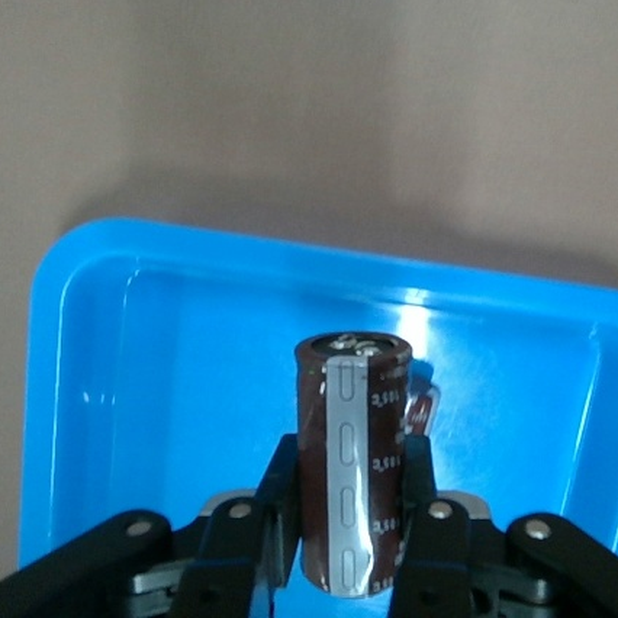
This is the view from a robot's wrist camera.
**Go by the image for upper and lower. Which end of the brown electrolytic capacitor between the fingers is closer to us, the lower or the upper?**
The upper end.

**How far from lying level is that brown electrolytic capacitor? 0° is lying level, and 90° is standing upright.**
6 deg.

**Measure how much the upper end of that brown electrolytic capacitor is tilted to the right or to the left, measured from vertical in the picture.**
To the left by 1 deg.

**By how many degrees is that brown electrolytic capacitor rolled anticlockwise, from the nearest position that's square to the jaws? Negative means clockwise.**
0

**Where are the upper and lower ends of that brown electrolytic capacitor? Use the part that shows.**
345,332 and 352,596

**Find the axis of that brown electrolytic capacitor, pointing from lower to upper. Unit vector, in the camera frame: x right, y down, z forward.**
x=-0.03, y=-0.99, z=-0.13

